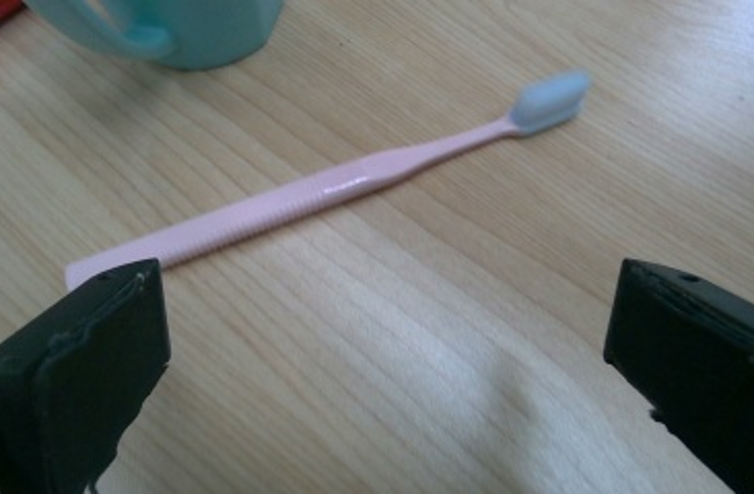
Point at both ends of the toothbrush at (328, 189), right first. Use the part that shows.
(594, 95) and (66, 283)
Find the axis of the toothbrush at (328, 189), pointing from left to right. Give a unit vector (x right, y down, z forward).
[0.92, -0.35, 0.20]
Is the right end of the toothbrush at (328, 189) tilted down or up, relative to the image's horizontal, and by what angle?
up by 20 degrees
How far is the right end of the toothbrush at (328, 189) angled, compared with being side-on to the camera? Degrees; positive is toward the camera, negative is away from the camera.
-11
